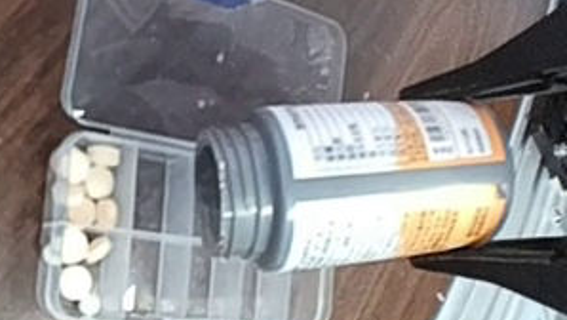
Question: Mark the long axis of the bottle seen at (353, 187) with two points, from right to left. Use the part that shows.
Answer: (511, 171) and (195, 200)

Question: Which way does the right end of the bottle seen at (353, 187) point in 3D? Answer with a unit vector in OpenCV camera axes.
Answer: [0.95, -0.07, 0.31]

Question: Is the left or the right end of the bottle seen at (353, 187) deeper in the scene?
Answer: Right

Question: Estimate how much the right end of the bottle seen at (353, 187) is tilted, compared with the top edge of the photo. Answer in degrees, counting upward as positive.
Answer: 5

